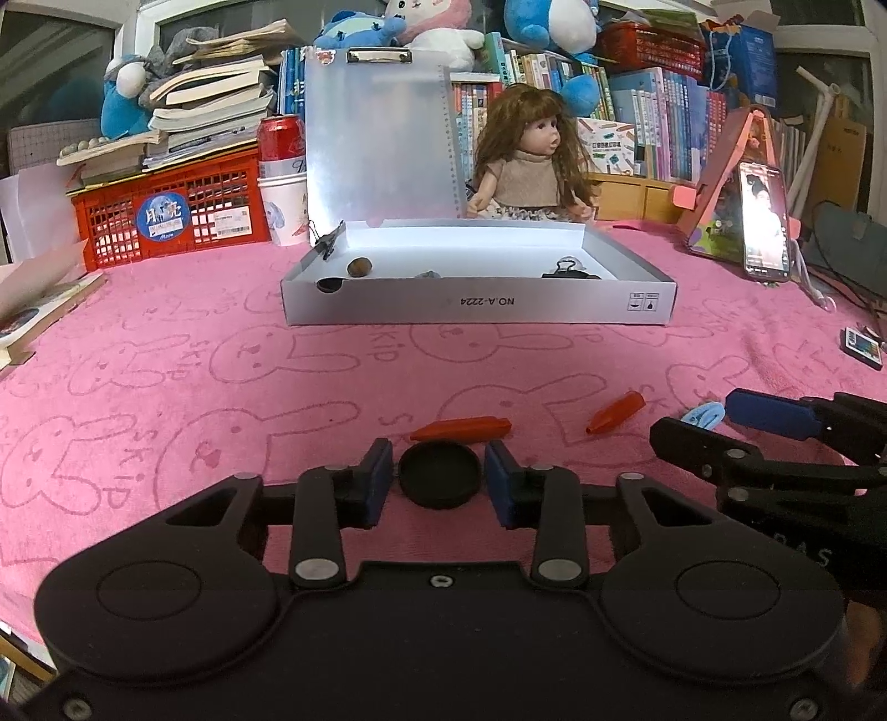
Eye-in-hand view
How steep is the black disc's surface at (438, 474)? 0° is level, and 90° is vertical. 9 degrees
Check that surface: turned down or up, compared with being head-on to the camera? Up
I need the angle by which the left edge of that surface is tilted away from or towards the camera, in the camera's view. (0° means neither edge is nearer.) 2 degrees away
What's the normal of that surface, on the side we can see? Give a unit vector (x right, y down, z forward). x=-0.02, y=-0.77, z=-0.63
